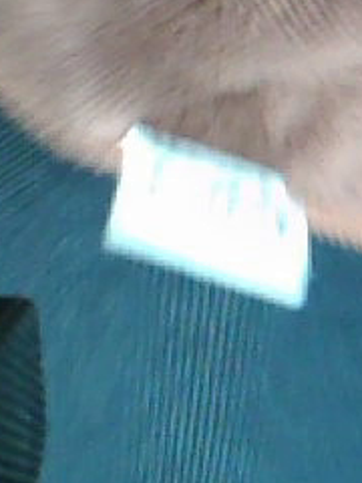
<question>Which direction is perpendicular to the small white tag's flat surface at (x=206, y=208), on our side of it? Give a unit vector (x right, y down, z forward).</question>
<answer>[0.00, 0.66, -0.75]</answer>
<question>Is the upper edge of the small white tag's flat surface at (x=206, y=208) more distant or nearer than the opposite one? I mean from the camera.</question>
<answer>Nearer</answer>
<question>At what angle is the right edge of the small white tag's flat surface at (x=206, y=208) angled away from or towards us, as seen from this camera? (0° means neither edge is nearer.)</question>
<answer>Away from us by 1 degree</answer>
